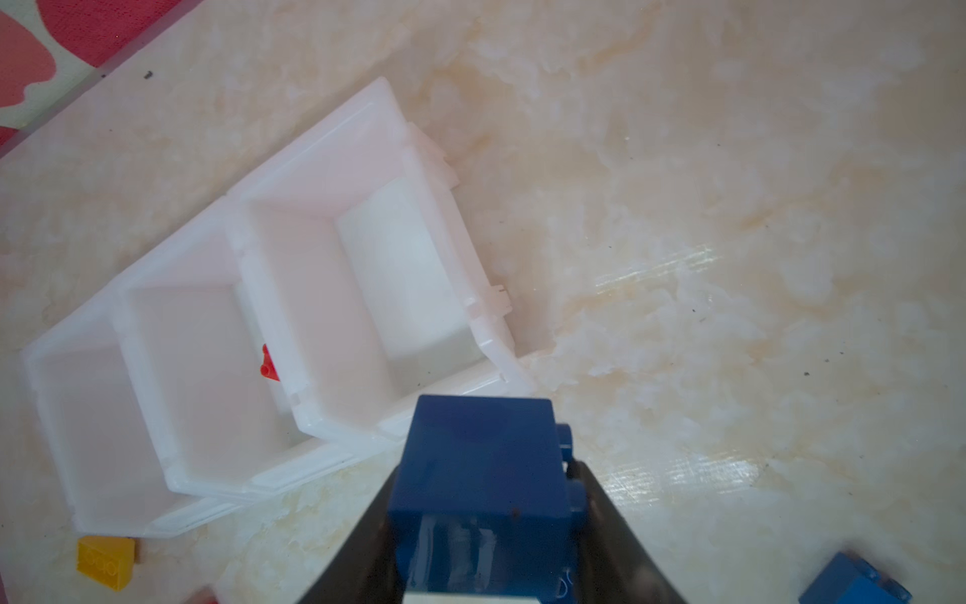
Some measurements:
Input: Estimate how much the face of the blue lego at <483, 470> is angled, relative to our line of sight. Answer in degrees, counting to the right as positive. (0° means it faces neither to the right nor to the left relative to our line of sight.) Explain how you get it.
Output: Normal (right, down, forward): [0.01, -0.84, -0.54]
Result: 0
